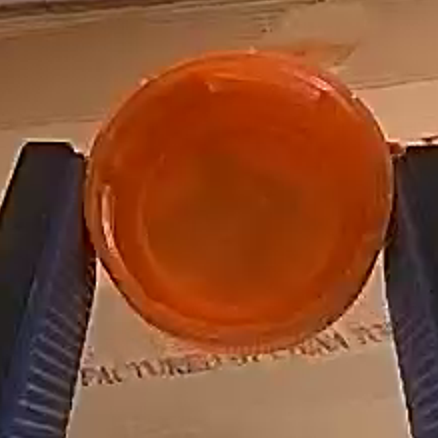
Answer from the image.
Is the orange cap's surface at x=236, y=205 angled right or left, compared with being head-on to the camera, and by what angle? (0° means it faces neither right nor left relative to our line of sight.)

right by 7 degrees

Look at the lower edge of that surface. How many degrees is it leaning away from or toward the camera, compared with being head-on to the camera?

toward by 5 degrees

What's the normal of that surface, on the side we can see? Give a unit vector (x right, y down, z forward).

x=0.10, y=-0.07, z=-0.99

